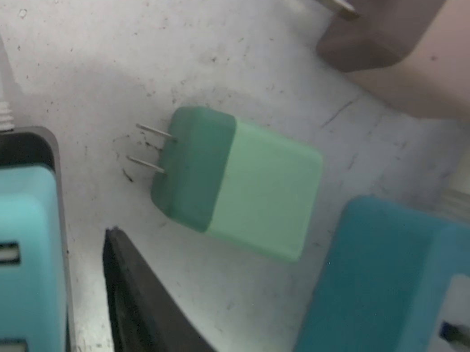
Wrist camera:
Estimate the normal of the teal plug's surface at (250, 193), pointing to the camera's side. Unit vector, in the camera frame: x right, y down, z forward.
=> (0.48, 0.16, -0.86)
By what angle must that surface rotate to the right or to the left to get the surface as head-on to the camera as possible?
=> turn it 31 degrees to the left
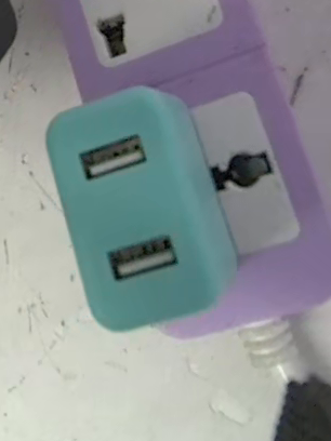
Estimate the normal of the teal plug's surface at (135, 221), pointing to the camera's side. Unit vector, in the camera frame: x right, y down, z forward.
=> (-0.16, 0.07, -0.99)
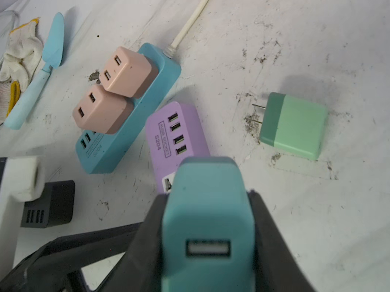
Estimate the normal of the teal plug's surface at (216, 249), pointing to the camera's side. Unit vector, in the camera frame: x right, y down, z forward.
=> (-0.04, 0.32, -0.95)
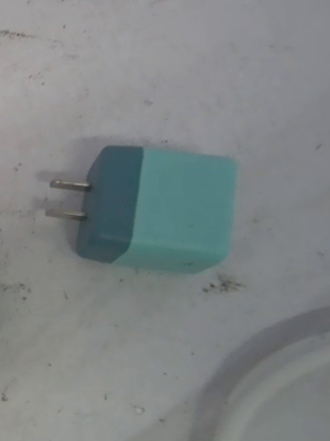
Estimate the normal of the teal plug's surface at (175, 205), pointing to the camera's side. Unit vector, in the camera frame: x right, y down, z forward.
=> (0.39, -0.28, -0.88)
